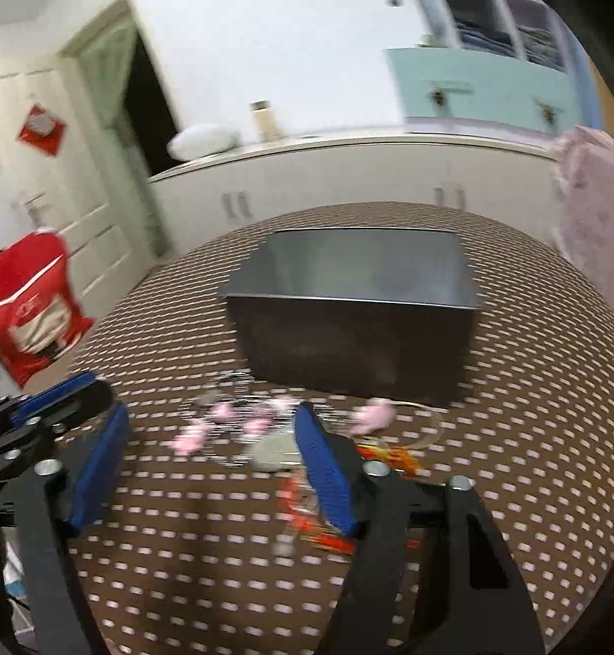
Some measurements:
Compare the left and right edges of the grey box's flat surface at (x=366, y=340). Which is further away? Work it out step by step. Normal (right, down, forward): x=-0.28, y=0.61, z=-0.74
Result: left
